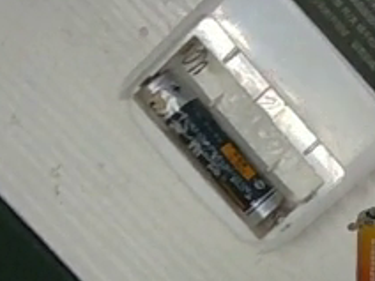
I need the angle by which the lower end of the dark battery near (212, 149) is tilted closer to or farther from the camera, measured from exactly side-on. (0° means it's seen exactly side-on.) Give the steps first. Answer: Ends: lower (271, 217); upper (150, 77)
Axis, upper to lower (right, down, forward): [0.65, 0.76, -0.03]
Result: 0 degrees
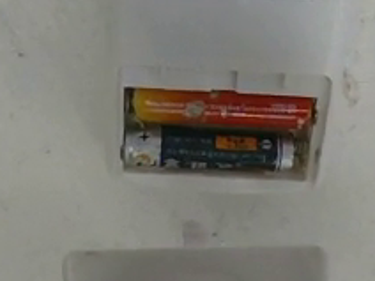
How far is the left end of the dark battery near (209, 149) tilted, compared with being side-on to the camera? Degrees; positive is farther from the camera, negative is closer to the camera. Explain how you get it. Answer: Ends: left (122, 147); right (294, 152)
Axis, right to left (right, down, forward): [-1.00, -0.03, -0.04]
Result: -4
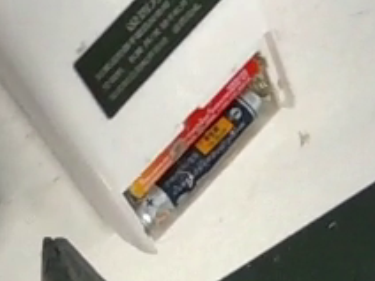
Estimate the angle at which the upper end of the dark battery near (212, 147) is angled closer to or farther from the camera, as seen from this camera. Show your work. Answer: Ends: upper (258, 95); lower (166, 197)
Axis, lower to upper (right, down, forward): [0.62, -0.70, 0.35]
Result: 22 degrees farther
